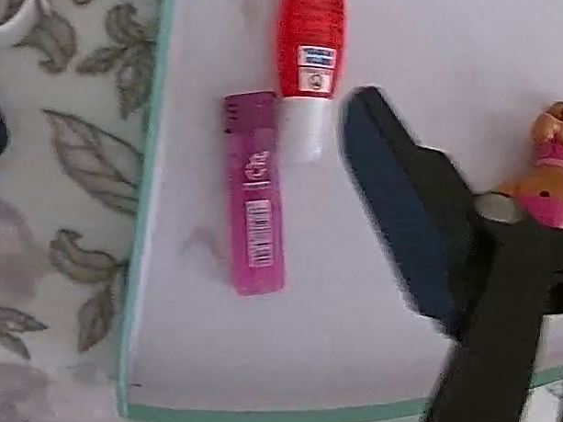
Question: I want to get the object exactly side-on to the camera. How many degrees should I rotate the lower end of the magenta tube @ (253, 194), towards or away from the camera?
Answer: turn it 6 degrees towards the camera

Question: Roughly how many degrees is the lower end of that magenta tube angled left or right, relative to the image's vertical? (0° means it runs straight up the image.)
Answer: 3 degrees right

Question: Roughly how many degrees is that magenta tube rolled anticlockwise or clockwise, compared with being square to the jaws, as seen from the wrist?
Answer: 3 degrees anticlockwise

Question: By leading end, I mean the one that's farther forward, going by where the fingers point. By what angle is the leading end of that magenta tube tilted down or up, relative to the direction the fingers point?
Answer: 55 degrees up

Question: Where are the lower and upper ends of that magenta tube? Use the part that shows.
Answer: (257, 295) and (248, 92)

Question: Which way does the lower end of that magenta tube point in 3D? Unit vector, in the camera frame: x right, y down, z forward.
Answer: x=0.06, y=0.99, z=0.13

